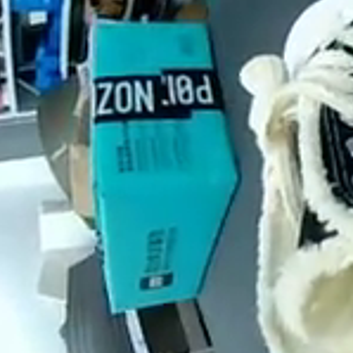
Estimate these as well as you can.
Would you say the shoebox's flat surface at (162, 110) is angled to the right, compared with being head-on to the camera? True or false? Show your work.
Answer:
Normal (right, down, forward): x=0.13, y=-0.52, z=-0.84
Result: true
